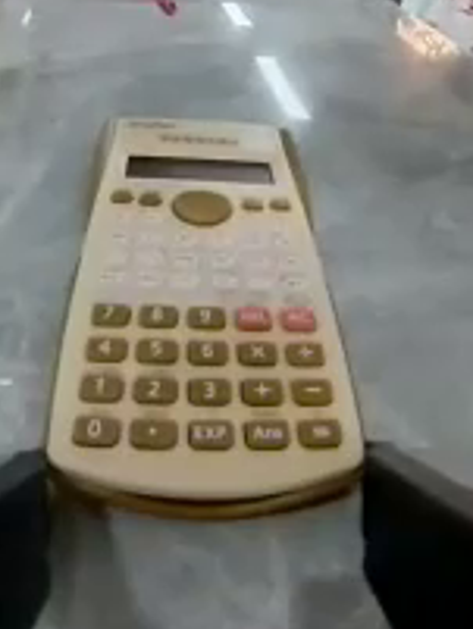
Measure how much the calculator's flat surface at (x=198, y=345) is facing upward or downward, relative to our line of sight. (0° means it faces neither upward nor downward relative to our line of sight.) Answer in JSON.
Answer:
{"direction": "up", "degrees": 35}
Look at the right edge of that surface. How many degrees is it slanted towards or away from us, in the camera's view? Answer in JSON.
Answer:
{"direction": "away", "degrees": 6}
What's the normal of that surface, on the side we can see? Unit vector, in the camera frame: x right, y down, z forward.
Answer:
x=0.14, y=-0.62, z=-0.77
